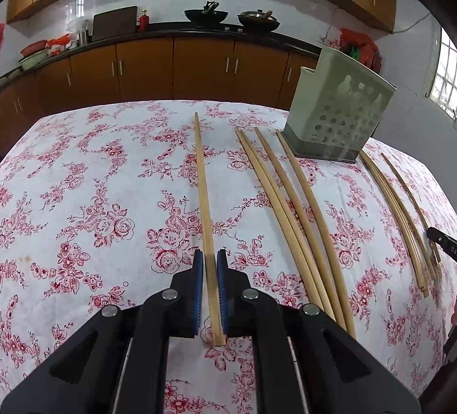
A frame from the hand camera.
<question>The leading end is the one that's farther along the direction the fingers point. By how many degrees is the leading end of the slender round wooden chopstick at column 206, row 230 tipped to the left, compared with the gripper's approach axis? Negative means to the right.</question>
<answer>6</answer>
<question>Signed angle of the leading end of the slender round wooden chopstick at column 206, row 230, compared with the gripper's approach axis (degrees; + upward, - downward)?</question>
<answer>37</answer>
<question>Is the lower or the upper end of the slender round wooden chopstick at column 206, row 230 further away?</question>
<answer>upper</answer>
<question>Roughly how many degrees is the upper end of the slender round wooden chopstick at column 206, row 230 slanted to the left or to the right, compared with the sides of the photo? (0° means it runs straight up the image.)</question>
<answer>left by 6°</answer>
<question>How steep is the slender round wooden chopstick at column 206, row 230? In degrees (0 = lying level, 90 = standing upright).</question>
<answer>0°</answer>
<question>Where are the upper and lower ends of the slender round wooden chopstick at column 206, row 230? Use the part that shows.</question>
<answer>column 195, row 112 and column 218, row 346</answer>
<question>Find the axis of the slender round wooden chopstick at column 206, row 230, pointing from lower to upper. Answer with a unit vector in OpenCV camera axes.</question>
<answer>x=-0.15, y=-0.79, z=0.60</answer>
